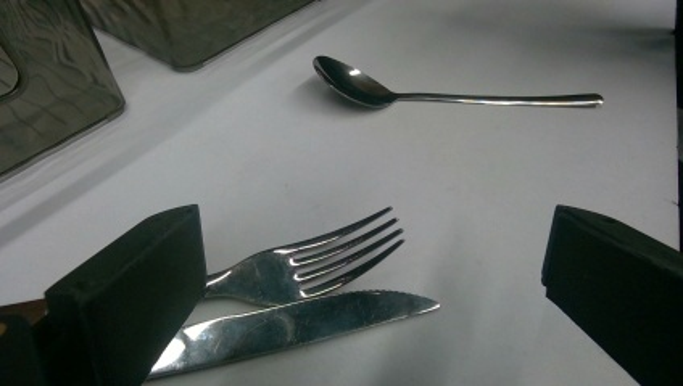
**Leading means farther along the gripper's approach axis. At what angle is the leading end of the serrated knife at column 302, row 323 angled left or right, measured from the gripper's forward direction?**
Right by 74°.

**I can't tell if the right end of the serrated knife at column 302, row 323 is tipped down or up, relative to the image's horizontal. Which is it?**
Up.

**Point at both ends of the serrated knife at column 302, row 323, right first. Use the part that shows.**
column 435, row 292 and column 149, row 357

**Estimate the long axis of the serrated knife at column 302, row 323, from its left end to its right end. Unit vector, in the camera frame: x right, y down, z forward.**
x=0.96, y=-0.14, z=0.24

